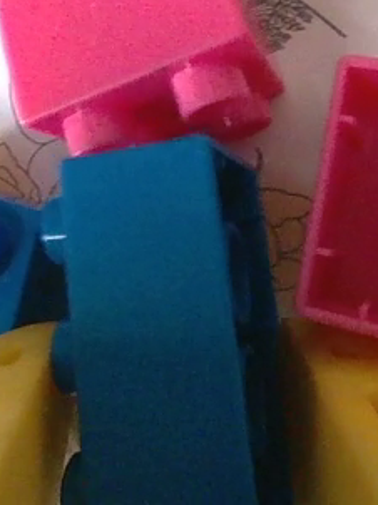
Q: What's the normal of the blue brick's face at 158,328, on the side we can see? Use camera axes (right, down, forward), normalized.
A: (-0.20, -0.05, -0.98)
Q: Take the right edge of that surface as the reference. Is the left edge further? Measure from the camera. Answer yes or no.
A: yes
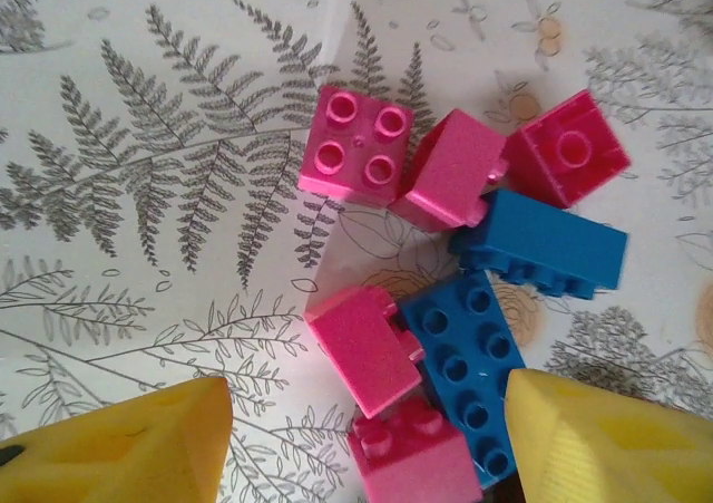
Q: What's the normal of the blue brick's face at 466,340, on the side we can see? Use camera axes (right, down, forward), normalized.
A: (0.19, -0.06, -0.98)
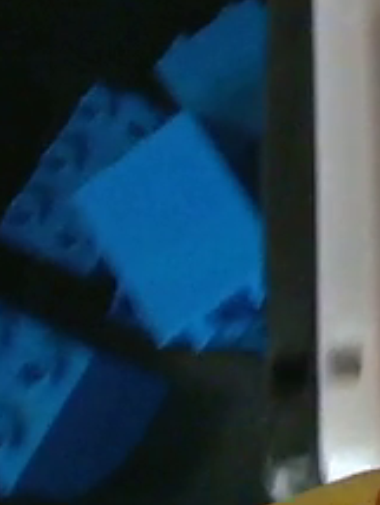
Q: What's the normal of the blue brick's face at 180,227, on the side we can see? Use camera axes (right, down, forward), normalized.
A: (-0.47, 0.01, -0.88)
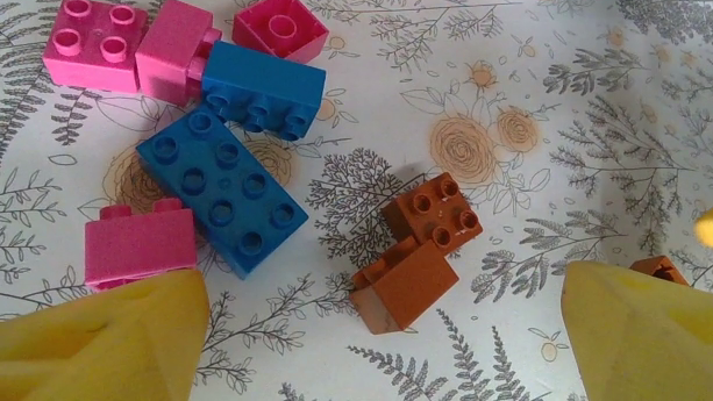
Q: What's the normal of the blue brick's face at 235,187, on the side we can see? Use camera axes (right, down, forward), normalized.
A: (0.31, -0.29, -0.91)
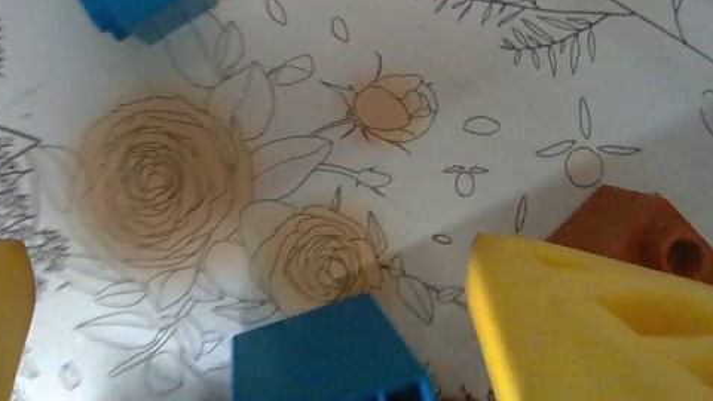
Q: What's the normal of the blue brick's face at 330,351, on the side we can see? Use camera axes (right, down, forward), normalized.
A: (-0.29, -0.94, -0.20)
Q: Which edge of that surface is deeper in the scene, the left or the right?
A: left
